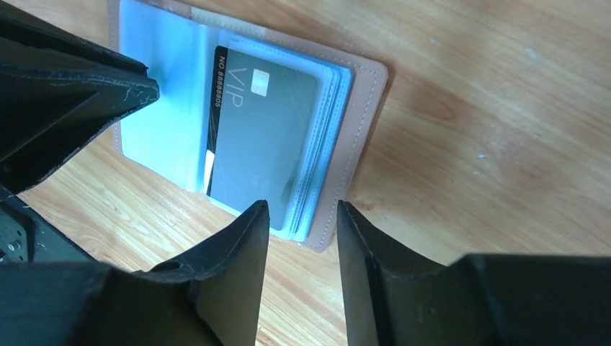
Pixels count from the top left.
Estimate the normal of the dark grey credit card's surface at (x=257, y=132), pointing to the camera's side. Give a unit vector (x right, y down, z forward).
(-0.39, 0.36, -0.85)
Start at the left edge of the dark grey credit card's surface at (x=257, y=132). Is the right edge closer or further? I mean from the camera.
closer
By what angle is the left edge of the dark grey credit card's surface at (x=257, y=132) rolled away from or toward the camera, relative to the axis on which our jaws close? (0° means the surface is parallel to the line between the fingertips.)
23° away
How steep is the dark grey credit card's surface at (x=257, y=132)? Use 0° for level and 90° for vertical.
0°
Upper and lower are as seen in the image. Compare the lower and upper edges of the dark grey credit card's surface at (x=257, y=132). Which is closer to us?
upper
